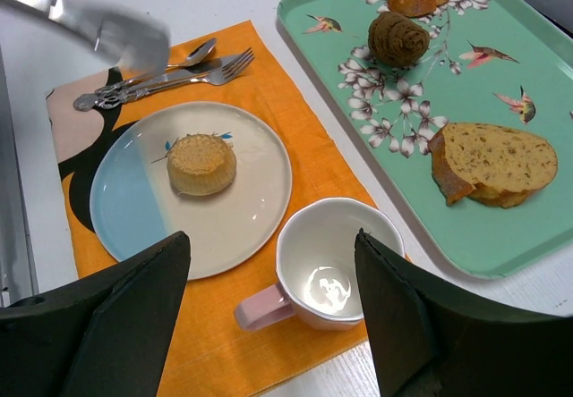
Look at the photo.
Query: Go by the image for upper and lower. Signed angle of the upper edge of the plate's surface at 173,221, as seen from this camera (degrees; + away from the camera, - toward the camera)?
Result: 24
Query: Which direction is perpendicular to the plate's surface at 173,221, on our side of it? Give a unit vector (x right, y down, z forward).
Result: x=-0.03, y=-0.44, z=-0.90
